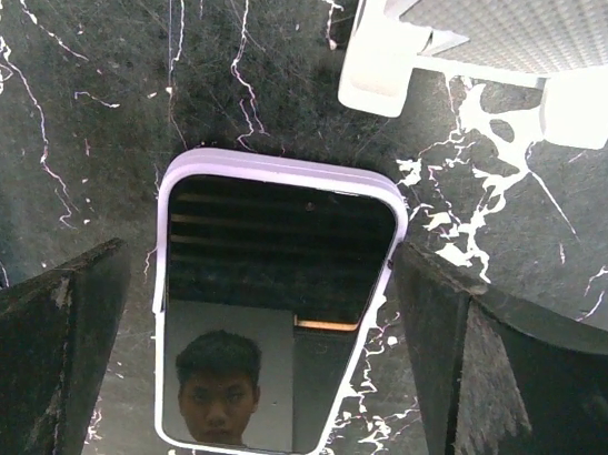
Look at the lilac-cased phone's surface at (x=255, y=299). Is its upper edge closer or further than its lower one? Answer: closer
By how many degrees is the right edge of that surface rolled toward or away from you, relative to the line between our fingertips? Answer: 2 degrees toward
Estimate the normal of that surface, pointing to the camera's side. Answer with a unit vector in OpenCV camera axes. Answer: [0.01, 0.60, -0.80]
